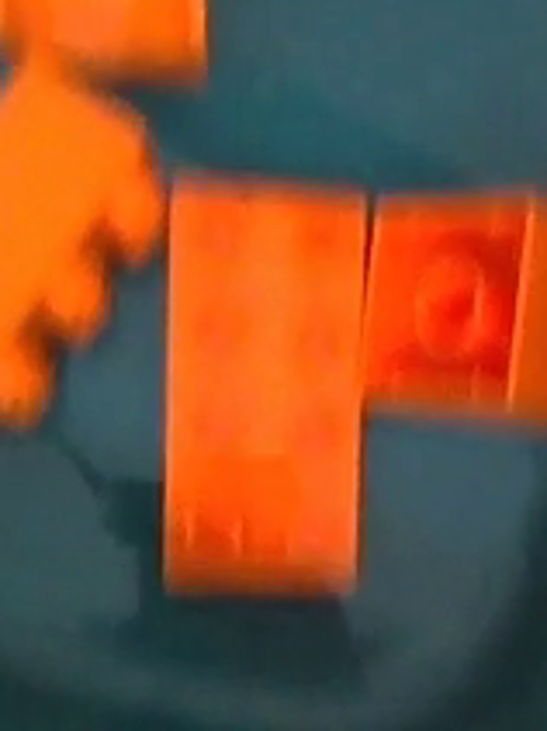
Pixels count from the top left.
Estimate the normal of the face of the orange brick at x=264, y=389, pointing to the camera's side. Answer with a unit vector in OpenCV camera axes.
[0.03, -0.09, -1.00]

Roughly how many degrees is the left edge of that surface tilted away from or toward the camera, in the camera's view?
2° toward

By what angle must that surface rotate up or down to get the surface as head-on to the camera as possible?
Turn it 4° down

